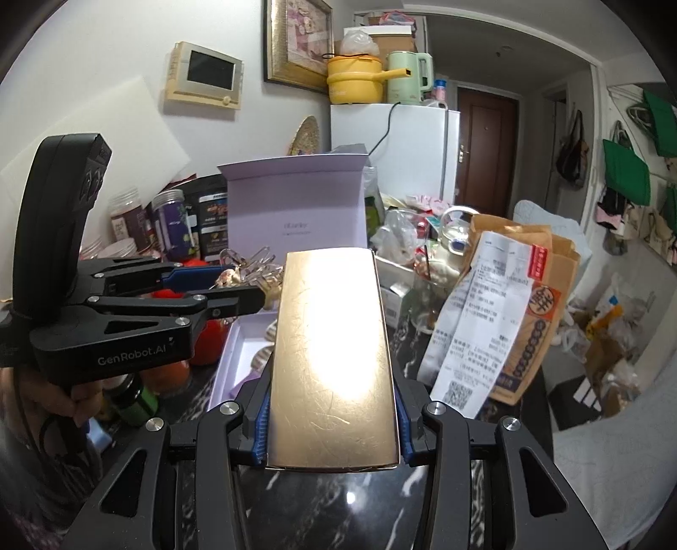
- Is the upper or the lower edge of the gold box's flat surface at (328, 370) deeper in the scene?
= upper
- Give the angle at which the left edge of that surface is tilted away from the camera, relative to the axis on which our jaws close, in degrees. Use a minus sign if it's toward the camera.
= 2
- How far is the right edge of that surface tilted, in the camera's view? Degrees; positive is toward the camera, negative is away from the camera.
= 3
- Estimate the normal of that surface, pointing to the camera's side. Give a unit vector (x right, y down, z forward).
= [-0.02, -0.63, -0.78]
